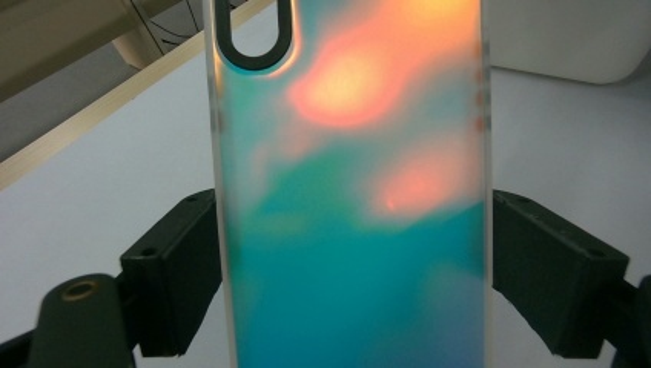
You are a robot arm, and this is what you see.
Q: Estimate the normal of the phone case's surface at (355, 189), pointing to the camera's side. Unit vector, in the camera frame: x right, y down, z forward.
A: x=0.01, y=0.08, z=-1.00
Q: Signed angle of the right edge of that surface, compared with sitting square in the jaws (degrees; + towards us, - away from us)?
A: -1
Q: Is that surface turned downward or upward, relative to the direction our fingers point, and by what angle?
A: 13° up
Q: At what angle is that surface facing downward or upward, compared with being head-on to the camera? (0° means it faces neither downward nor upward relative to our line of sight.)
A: 6° down
